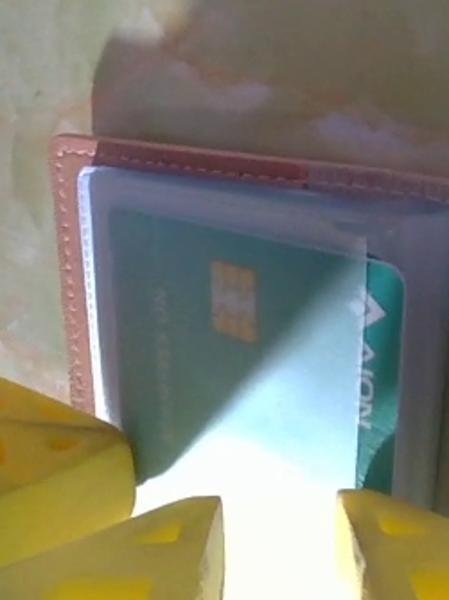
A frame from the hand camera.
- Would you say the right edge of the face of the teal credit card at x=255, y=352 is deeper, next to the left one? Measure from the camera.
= no
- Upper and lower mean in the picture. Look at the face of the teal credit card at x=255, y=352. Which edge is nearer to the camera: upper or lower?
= the upper edge
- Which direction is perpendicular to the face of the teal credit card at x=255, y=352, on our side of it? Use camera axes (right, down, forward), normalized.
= (-0.69, 0.25, -0.68)
